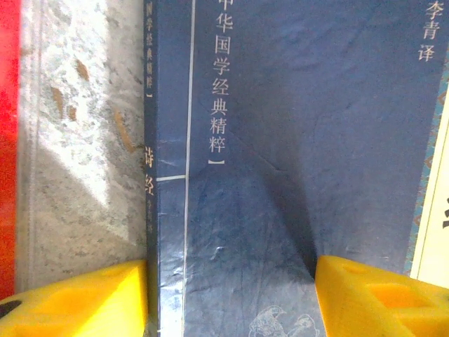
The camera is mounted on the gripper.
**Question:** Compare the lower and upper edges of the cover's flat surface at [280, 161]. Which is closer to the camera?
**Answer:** the upper edge

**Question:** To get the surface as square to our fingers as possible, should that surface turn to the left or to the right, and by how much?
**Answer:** turn it to the left by 16°

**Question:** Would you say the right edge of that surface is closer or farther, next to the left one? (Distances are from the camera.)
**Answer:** farther

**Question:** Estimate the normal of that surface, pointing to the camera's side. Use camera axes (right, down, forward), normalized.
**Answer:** [0.25, 0.22, -0.94]

